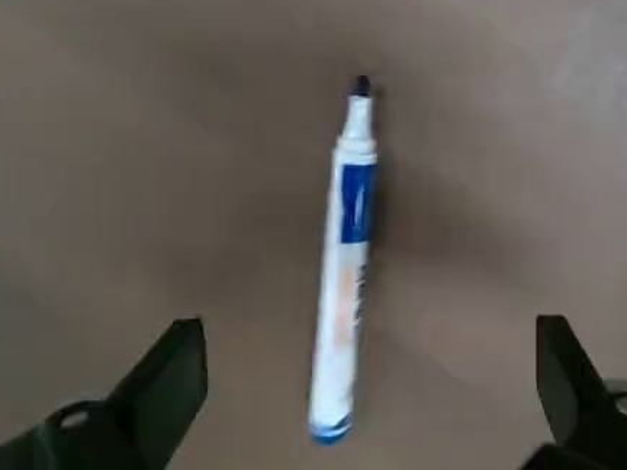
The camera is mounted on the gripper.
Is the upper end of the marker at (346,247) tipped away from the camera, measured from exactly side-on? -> no
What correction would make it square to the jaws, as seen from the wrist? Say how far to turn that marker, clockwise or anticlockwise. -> turn it 6° anticlockwise
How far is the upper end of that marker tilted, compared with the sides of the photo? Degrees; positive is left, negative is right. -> -5
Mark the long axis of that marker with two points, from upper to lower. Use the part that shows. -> (361,75) and (328,443)
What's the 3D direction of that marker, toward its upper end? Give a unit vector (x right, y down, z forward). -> x=0.07, y=-0.94, z=-0.33
